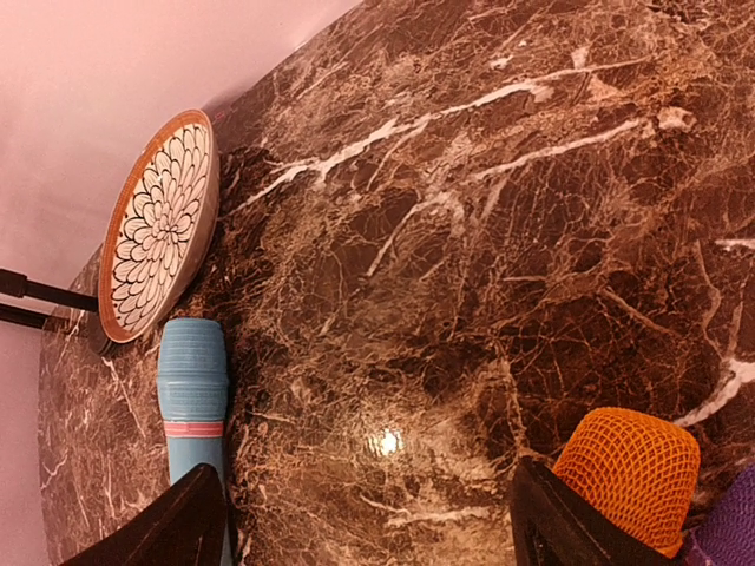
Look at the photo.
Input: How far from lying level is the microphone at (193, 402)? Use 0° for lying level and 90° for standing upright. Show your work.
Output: Ends: upper (196, 319); lower (195, 486)
Axis, lower to upper (right, down, forward): x=0.02, y=-0.99, z=0.17
Up: x=-0.55, y=-0.24, z=-0.80
Result: 5 degrees.
